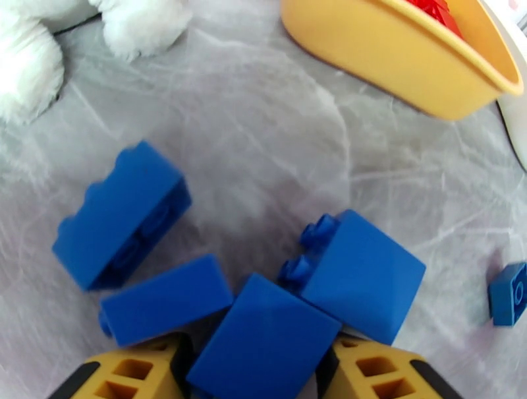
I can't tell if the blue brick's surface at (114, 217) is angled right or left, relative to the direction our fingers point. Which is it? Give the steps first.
Normal (right, down, forward): x=0.16, y=-0.26, z=-0.95
Fingers: x=-0.03, y=-0.44, z=0.90
Result: right
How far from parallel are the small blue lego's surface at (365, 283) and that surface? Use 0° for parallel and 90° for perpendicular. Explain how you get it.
Normal (right, down, forward): x=0.14, y=-0.30, z=-0.94
Other normal: x=0.16, y=-0.26, z=-0.95
Result: 3 degrees
